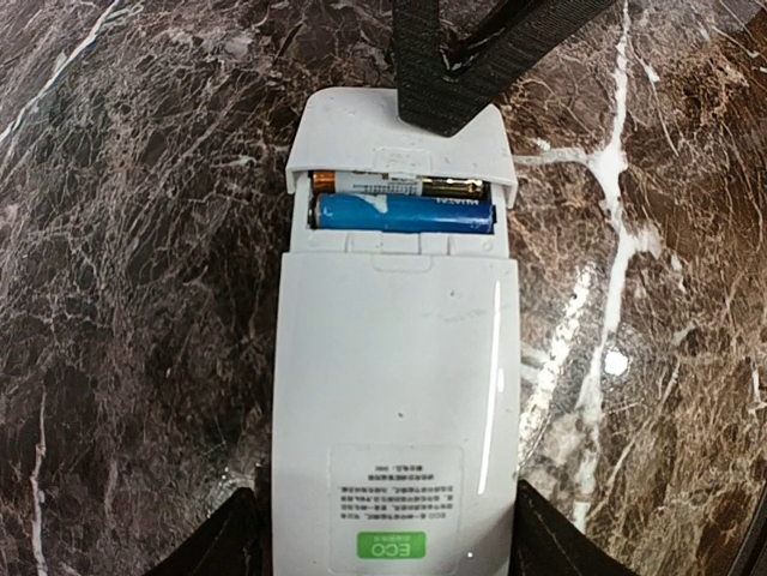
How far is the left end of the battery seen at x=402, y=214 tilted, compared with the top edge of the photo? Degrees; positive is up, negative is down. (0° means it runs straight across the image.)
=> 3
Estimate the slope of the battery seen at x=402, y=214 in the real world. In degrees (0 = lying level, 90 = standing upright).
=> 0°
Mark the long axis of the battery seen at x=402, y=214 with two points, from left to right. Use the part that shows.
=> x=311, y=210 and x=494, y=220
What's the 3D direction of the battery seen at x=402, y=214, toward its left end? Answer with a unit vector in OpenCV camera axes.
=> (-1.00, -0.06, 0.01)
